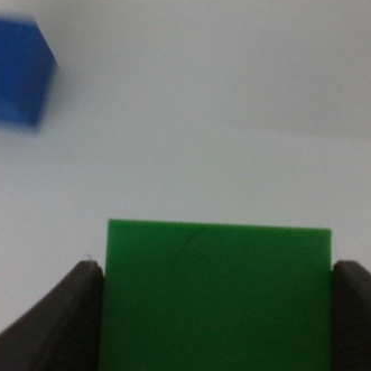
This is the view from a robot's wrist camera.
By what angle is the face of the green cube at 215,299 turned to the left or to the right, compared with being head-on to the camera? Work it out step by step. Normal (right, down, forward): (0.05, -0.21, -0.98)
Result: to the right by 6 degrees
